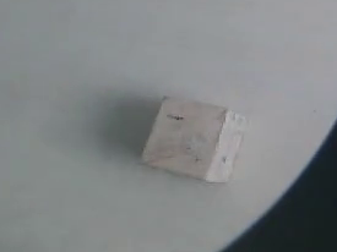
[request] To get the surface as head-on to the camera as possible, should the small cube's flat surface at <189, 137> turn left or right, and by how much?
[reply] Turn it right by 22 deg
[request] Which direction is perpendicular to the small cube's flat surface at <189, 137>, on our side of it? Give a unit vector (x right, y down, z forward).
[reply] (-0.40, -0.15, -0.90)
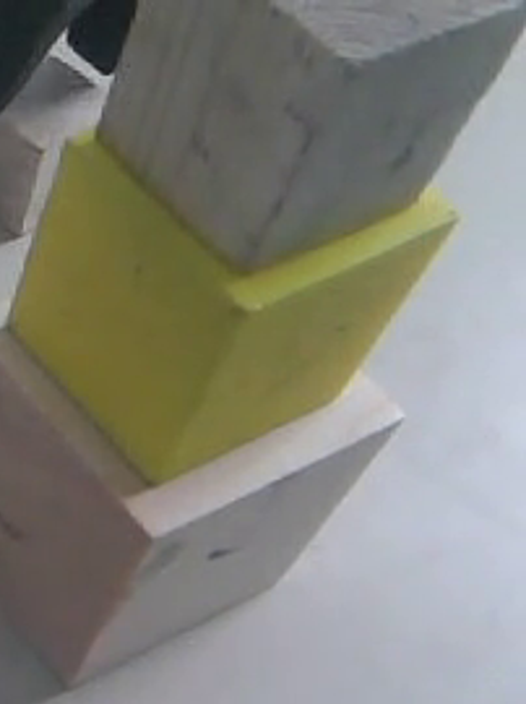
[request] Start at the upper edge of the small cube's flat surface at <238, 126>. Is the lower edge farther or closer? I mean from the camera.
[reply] Farther
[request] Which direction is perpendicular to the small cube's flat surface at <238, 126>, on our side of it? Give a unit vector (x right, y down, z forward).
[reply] (-0.65, 0.33, -0.68)
